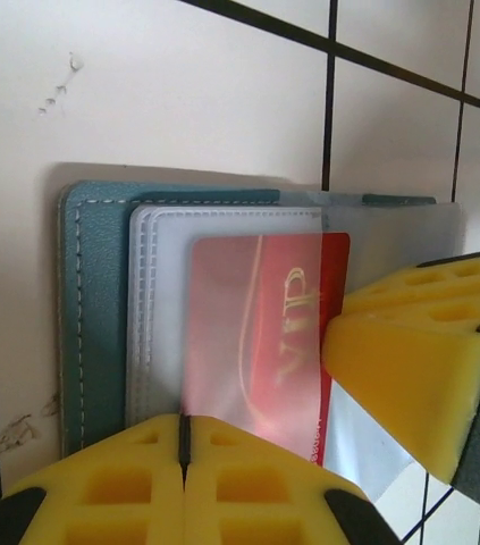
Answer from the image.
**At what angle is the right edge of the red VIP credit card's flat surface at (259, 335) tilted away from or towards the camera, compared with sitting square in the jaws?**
36 degrees away from the camera.

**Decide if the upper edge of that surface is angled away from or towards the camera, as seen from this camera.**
Towards the camera.

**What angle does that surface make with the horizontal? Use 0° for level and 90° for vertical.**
4 degrees.

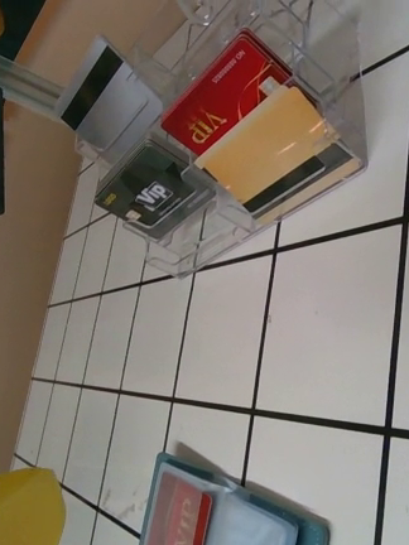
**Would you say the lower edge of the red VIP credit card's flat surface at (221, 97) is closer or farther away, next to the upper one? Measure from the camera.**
Farther away.

